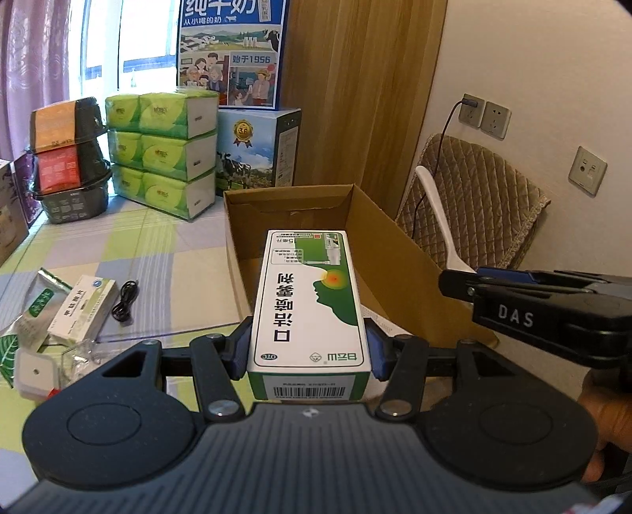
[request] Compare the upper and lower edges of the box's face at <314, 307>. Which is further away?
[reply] the upper edge
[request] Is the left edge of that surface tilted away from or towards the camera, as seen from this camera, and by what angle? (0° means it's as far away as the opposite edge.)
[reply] towards the camera by 3°
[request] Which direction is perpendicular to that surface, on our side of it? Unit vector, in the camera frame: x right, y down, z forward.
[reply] [0.04, -0.79, -0.61]
